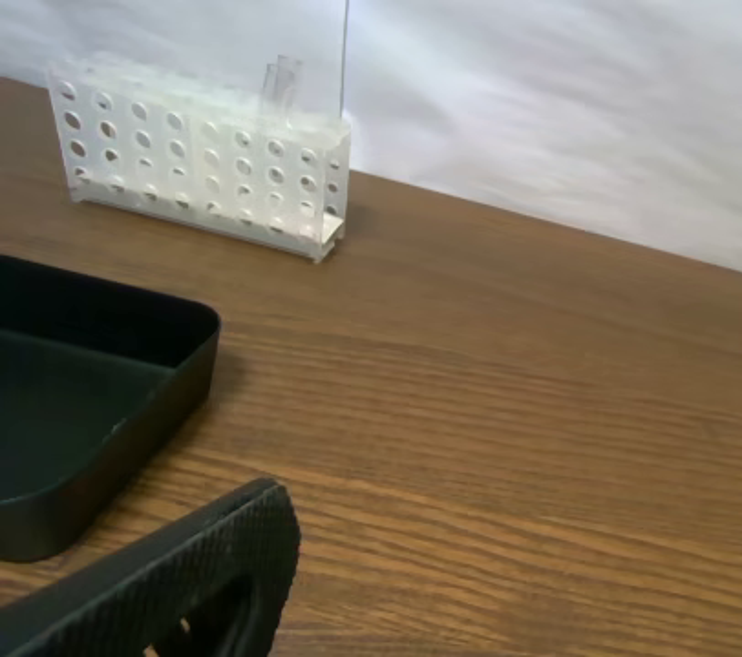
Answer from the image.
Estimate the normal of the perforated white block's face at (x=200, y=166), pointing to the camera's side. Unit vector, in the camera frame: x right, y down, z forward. x=-0.31, y=0.51, z=-0.80
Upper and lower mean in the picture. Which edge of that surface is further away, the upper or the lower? the lower edge
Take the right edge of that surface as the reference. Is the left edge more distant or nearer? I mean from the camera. more distant
